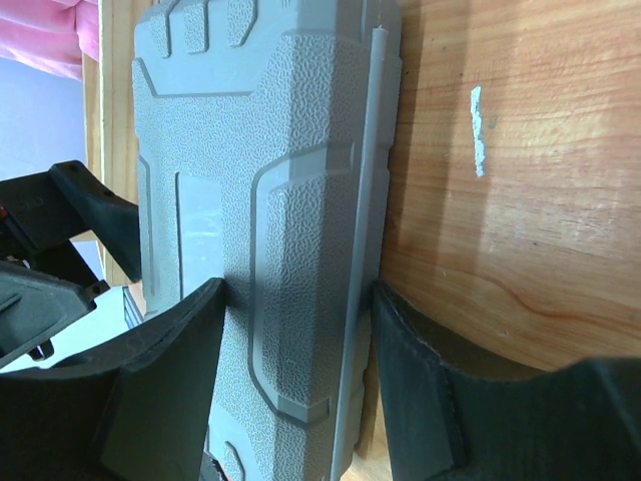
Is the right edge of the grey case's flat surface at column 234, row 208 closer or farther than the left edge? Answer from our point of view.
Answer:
closer
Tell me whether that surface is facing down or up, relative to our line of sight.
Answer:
down
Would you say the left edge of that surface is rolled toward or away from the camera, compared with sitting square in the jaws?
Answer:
away
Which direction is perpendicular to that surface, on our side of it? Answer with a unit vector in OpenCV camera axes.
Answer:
(-0.66, 0.16, -0.74)
